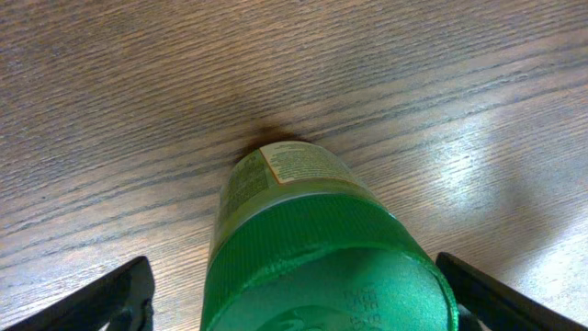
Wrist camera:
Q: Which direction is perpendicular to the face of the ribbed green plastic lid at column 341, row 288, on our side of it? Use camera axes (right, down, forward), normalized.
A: [0.14, 0.33, -0.93]
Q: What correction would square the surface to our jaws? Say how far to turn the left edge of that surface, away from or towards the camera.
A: turn it away from the camera by 8 degrees
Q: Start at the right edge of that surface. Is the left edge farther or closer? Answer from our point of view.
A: closer
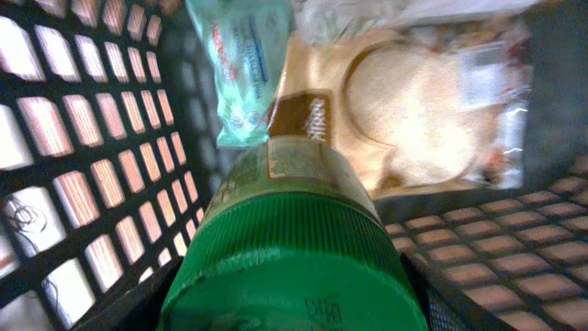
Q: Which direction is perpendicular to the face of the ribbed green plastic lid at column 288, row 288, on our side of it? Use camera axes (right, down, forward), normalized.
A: [0.02, 0.35, -0.94]
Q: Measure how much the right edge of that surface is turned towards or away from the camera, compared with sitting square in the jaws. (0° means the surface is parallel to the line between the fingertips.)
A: away from the camera by 1 degree
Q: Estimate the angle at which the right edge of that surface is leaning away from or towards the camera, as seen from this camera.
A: 0 degrees
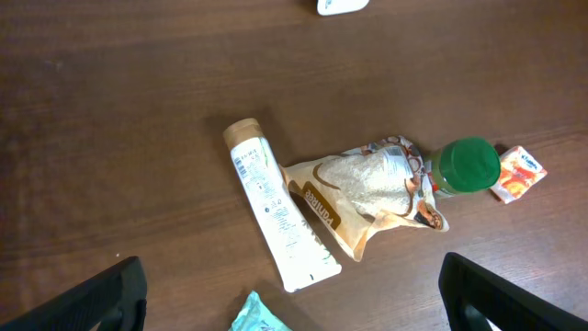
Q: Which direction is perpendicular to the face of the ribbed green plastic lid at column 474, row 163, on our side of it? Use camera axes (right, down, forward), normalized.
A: [0.15, -0.20, -0.97]
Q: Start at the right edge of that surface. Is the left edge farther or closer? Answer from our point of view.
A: closer
